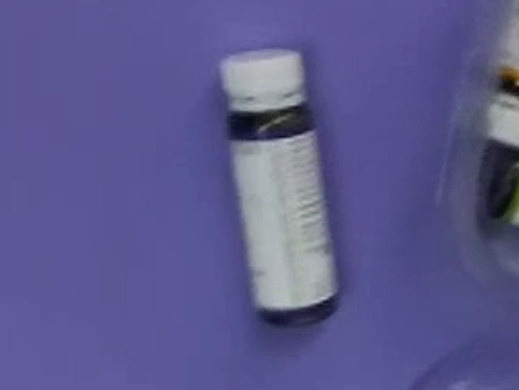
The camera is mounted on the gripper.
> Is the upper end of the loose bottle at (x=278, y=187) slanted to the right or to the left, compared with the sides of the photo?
left
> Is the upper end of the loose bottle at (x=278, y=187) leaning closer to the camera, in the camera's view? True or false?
true
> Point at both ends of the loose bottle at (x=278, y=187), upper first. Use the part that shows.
(x=258, y=50) and (x=298, y=320)
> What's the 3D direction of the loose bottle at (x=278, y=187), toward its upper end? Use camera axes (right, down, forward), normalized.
x=-0.13, y=-0.97, z=-0.21
